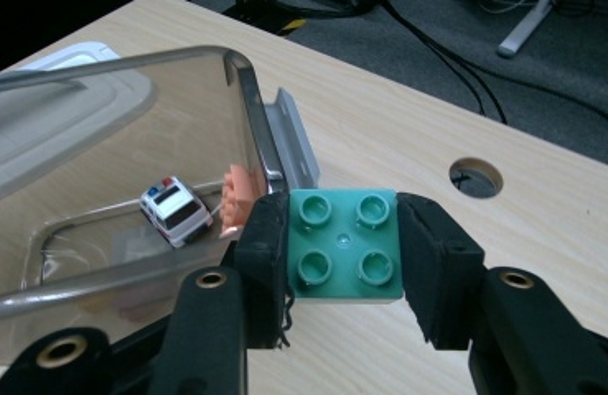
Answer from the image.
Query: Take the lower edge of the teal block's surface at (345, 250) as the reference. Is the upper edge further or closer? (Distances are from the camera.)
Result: Further.
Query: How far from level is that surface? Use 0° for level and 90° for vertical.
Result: 14°.
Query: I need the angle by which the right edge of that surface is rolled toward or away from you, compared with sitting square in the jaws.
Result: Toward by 2°.
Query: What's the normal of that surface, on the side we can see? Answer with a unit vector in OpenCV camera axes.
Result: x=-0.06, y=-0.36, z=-0.93
